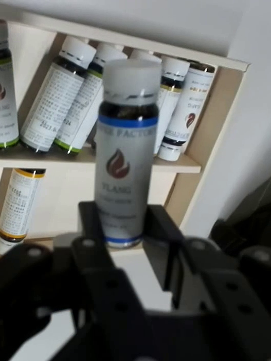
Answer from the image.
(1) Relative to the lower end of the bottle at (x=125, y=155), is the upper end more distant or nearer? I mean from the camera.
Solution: nearer
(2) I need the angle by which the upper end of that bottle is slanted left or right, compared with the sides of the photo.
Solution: right by 5°
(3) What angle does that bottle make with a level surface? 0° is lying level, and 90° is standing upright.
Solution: 8°
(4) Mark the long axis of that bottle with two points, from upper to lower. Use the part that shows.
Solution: (x=134, y=57) and (x=116, y=248)
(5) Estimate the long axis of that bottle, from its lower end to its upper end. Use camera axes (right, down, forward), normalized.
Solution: x=0.10, y=-0.93, z=-0.35
